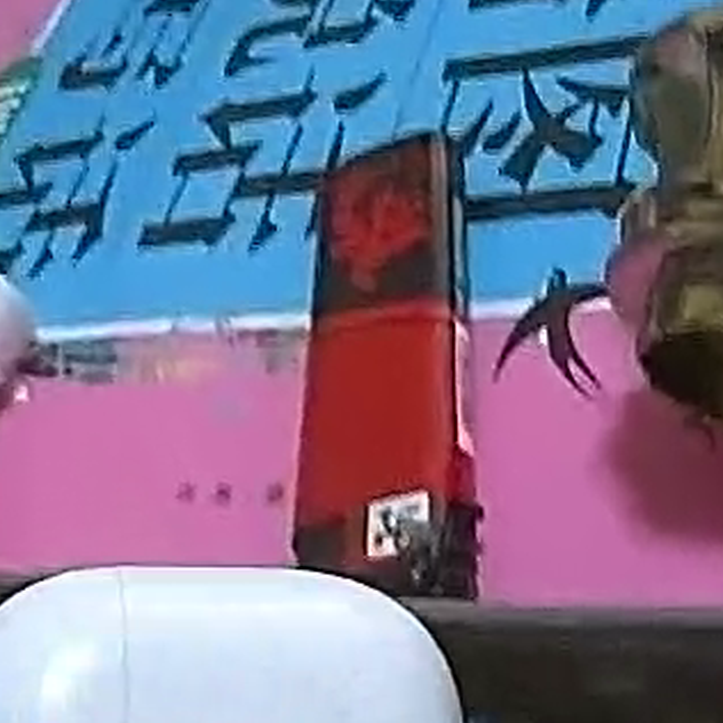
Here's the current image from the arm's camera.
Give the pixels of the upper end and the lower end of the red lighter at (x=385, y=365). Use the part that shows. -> (x=391, y=133) and (x=377, y=596)
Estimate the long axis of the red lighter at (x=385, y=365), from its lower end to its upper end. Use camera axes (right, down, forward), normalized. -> [0.04, -0.76, 0.65]
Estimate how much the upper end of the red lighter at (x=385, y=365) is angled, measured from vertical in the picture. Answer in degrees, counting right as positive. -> 2
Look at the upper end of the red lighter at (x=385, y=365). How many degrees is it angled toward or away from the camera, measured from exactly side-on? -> 41° away from the camera
